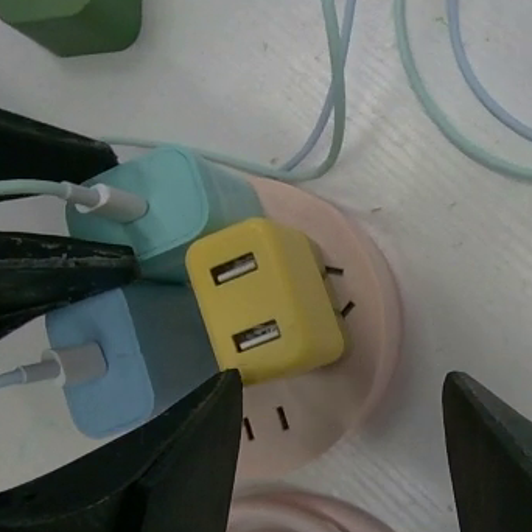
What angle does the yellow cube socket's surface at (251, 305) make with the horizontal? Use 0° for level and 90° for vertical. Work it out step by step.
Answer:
Normal (right, down, forward): [-0.32, -0.09, -0.94]
Up: [-0.38, -0.08, -0.92]
Result: 4°
